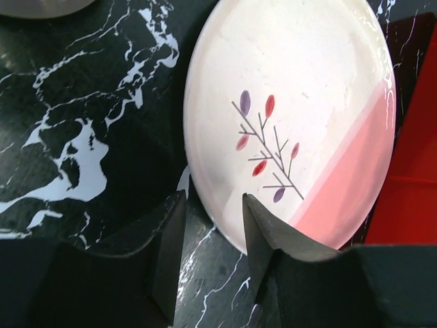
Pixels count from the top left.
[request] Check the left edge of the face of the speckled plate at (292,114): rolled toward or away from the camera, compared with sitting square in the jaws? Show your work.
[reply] Normal (right, down, forward): x=0.48, y=0.11, z=-0.87
Line between the fingertips: x=1.00, y=0.01, z=0.00
Result: Toward
